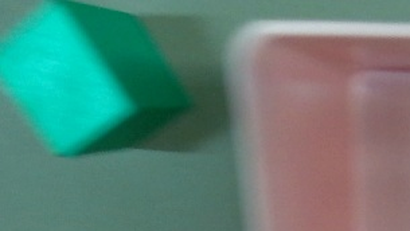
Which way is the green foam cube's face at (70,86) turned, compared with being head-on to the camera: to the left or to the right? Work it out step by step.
Normal (right, down, forward): x=-0.49, y=0.09, z=-0.87
Result: left
